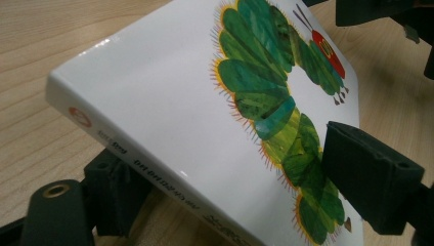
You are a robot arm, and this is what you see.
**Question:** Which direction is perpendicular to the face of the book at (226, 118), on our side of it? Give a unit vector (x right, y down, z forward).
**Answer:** [0.56, -0.37, -0.74]

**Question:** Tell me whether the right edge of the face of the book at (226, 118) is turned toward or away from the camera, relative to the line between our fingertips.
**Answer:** away

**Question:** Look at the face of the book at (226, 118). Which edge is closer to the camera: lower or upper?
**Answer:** lower

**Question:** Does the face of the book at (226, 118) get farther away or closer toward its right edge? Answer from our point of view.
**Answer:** farther away

